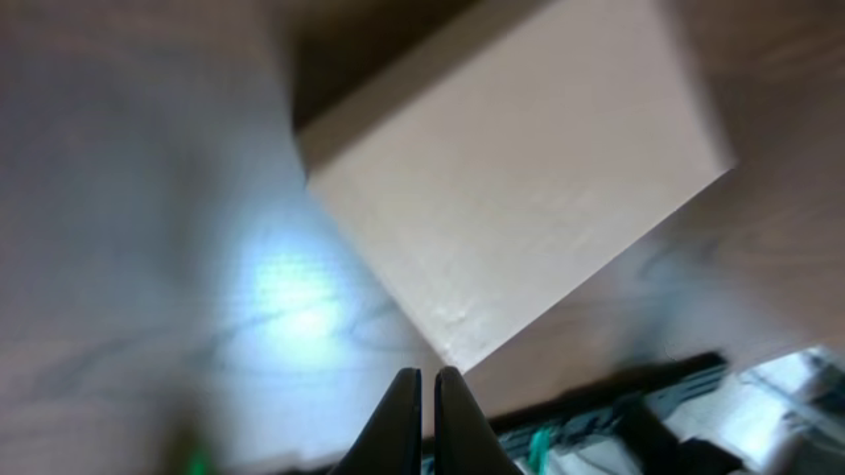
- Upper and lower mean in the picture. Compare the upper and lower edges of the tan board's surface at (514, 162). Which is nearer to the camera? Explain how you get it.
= Normal (right, down, forward): x=0.39, y=0.35, z=-0.85
Result: the upper edge
